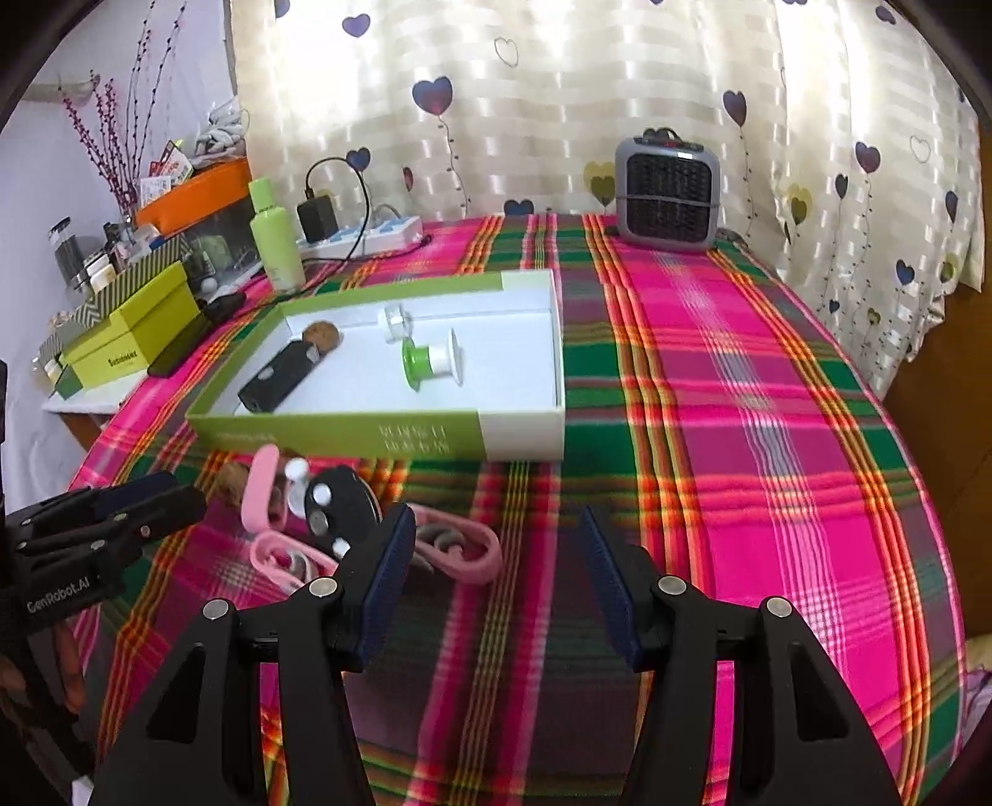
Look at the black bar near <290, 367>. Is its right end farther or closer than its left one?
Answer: farther
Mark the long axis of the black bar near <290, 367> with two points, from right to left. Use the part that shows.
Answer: <335, 325> and <247, 411>
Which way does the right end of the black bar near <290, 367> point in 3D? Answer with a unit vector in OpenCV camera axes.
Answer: x=0.35, y=-0.66, z=0.67
